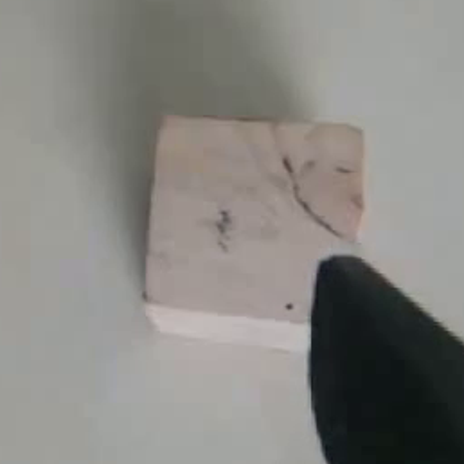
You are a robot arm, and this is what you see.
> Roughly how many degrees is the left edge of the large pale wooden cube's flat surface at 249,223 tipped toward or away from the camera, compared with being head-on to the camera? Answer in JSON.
{"direction": "toward", "degrees": 2}
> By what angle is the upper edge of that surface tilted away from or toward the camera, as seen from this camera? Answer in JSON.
{"direction": "away", "degrees": 14}
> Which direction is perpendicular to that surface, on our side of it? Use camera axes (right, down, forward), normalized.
(0.01, -0.24, -0.97)
